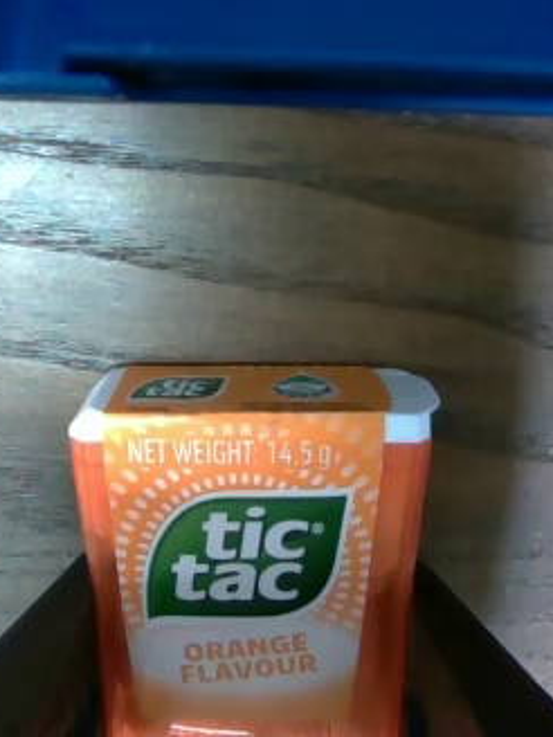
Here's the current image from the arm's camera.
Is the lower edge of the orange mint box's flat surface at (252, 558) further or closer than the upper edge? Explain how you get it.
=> Normal (right, down, forward): x=0.07, y=0.25, z=-0.96
Result: further
